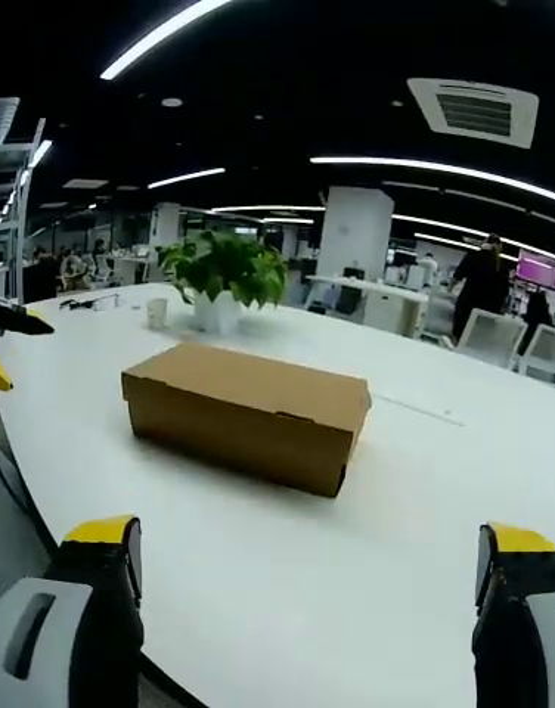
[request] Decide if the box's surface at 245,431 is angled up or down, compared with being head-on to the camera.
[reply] Down.
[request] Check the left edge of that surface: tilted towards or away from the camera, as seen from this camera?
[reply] Away.
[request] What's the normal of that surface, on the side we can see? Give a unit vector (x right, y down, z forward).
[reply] (-0.34, 0.30, -0.89)
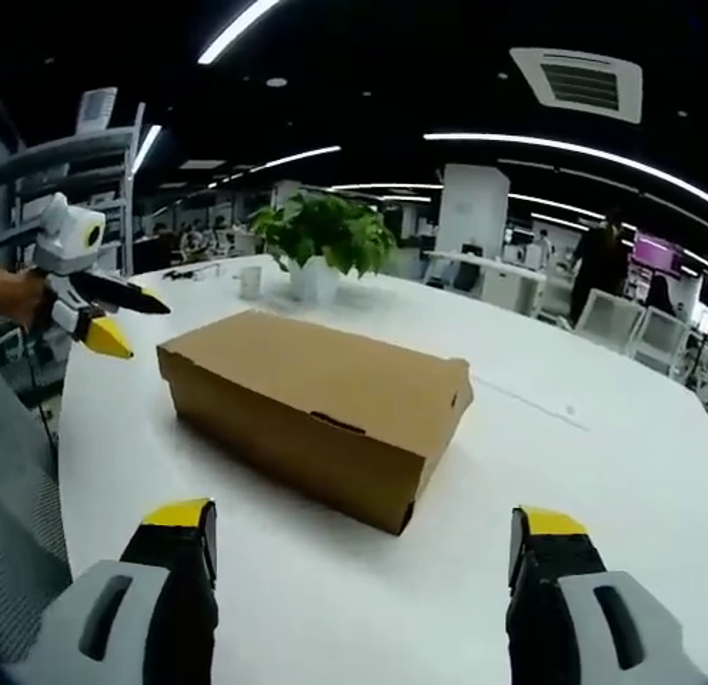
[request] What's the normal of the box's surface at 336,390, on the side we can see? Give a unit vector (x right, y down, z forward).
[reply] (0.07, -0.93, -0.37)
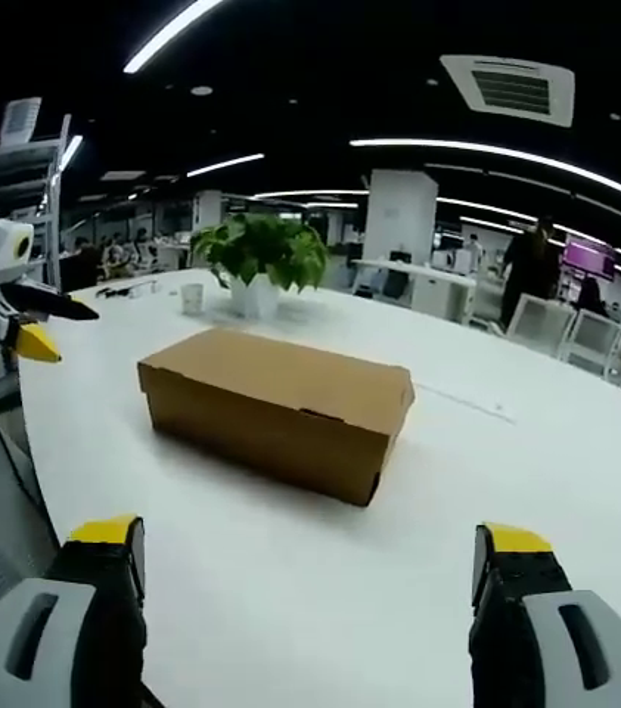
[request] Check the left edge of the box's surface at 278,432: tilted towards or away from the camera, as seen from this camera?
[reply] Away.
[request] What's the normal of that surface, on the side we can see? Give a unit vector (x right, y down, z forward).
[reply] (-0.38, 0.35, -0.86)
